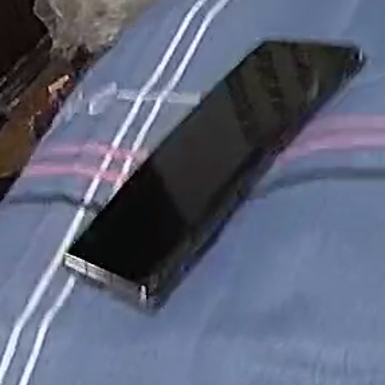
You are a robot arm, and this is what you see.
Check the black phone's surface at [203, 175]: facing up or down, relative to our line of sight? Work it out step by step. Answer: Normal (right, down, forward): [-0.45, -0.72, -0.53]
Result: up
